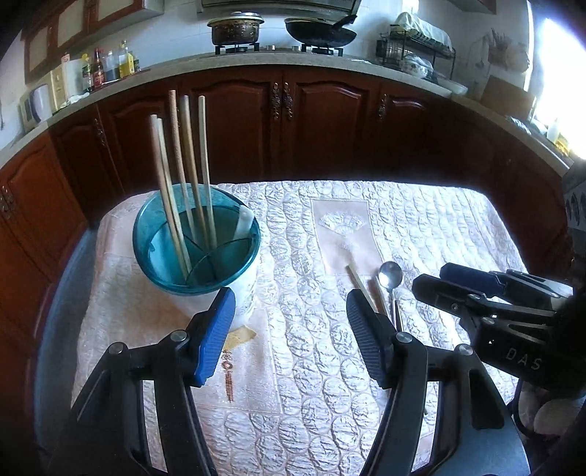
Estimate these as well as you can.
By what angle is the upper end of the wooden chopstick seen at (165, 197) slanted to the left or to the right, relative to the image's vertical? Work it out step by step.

Ends: upper (153, 114); lower (188, 278)
Result: To the left by 12°

